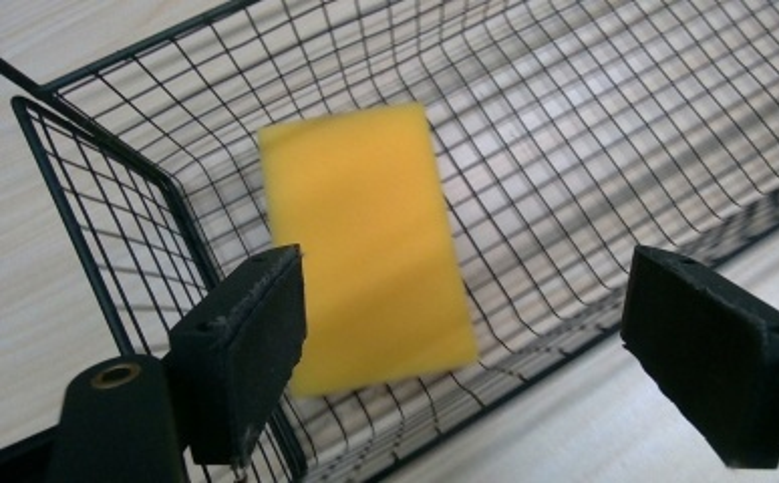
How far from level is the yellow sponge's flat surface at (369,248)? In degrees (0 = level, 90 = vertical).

1°

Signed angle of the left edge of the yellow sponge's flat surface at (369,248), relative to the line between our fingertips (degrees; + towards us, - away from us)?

1

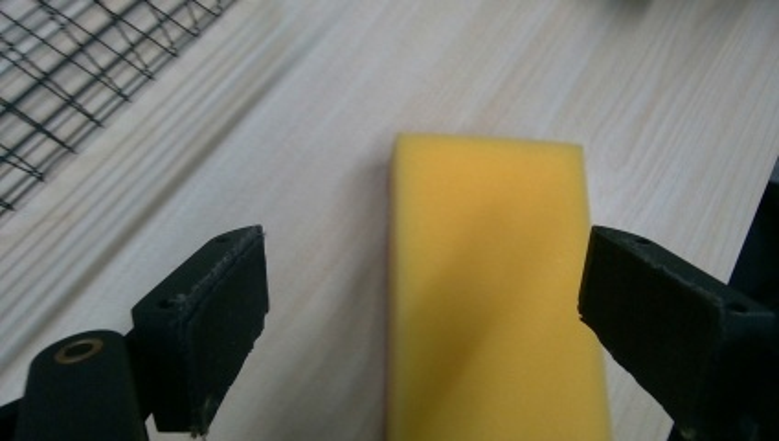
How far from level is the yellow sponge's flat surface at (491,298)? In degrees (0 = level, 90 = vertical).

1°

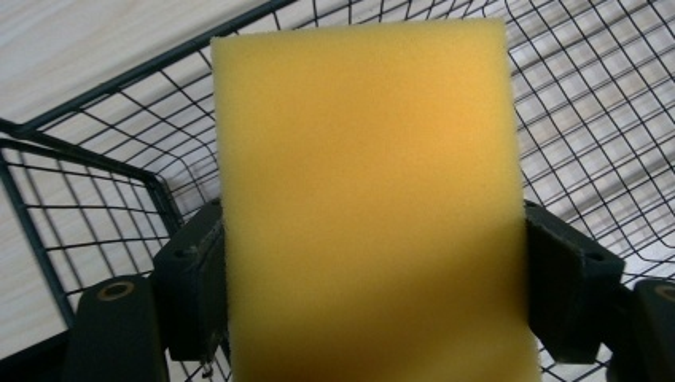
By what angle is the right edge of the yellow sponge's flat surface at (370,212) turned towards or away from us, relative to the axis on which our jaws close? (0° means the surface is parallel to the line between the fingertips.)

Away by 2°

